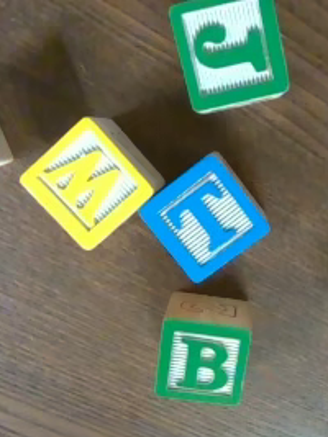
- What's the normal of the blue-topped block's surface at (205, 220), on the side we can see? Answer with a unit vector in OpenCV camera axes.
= [-0.14, 0.17, -0.98]
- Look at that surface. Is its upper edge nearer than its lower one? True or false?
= True.
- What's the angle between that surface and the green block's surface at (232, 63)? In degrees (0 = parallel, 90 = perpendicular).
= 1°.
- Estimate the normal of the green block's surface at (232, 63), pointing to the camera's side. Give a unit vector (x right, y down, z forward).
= [-0.15, 0.17, -0.97]
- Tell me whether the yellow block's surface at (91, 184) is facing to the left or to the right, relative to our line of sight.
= Left.
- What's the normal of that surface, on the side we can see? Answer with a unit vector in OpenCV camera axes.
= [-0.15, 0.16, -0.98]
